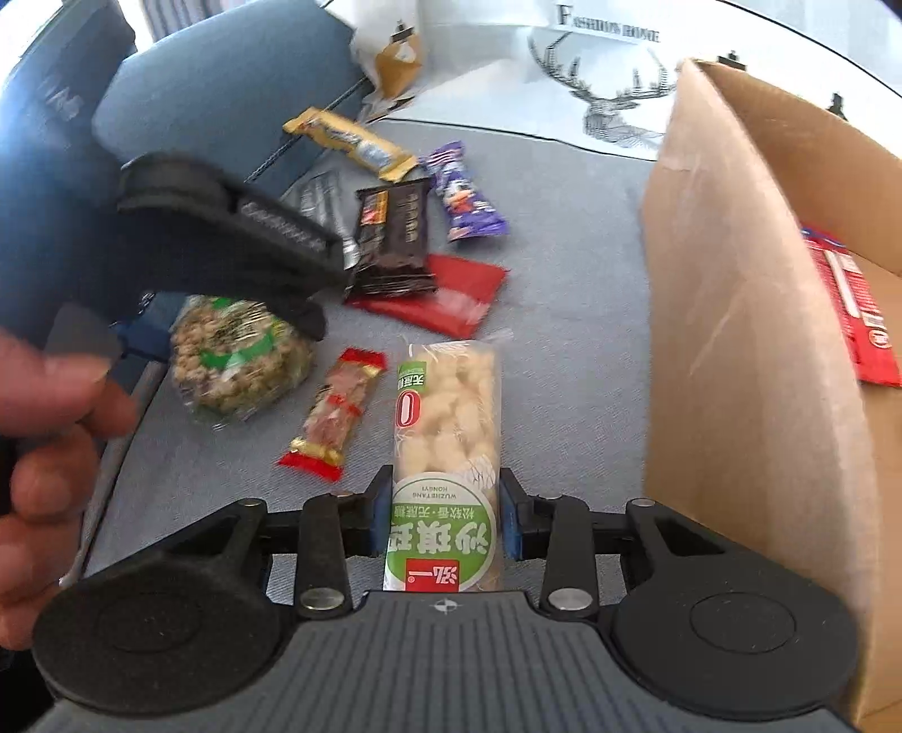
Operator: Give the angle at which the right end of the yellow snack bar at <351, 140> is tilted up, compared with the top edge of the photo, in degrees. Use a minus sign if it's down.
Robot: -28
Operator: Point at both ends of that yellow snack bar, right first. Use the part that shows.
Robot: <410, 173> and <291, 110>
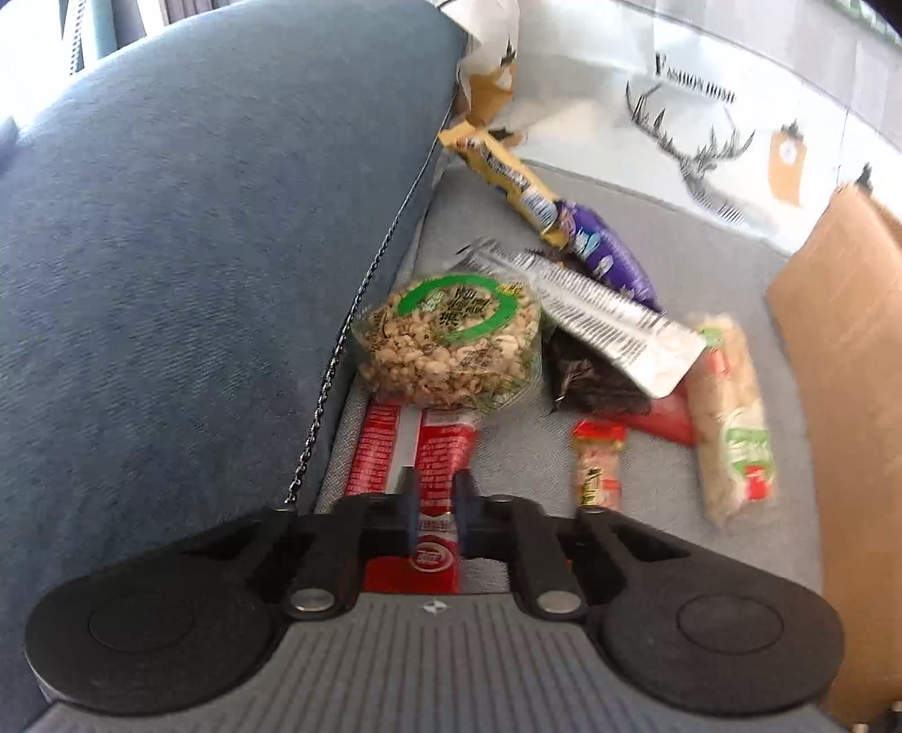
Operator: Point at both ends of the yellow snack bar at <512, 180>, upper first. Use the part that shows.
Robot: <451, 122> and <569, 242>
